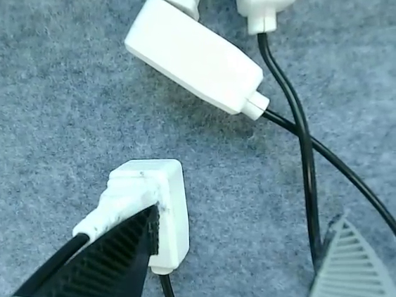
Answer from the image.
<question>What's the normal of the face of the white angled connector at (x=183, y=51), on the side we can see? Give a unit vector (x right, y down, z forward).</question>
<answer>[0.00, 0.07, -1.00]</answer>
